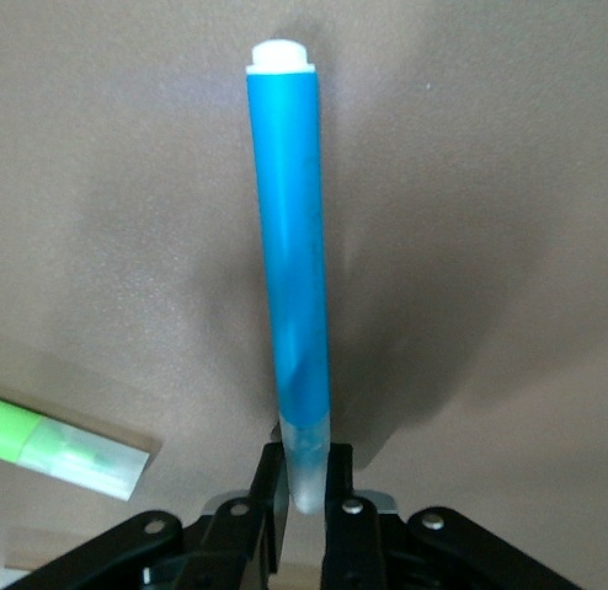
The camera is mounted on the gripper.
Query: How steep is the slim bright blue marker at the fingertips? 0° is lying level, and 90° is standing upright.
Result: 6 deg.
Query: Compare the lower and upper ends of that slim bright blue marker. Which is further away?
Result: Lower.
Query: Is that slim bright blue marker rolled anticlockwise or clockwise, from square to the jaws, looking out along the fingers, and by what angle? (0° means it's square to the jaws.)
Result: 0 deg.
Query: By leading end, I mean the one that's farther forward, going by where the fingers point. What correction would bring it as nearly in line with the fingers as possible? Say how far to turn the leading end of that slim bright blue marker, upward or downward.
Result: Turn it up by 66 deg.
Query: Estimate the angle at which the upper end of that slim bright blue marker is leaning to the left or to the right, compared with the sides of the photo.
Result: Left by 4 deg.
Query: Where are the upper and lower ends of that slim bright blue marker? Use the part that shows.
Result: (279, 39) and (312, 513)
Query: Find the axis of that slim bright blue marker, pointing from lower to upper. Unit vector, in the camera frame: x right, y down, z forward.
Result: [-0.05, -0.87, -0.50]
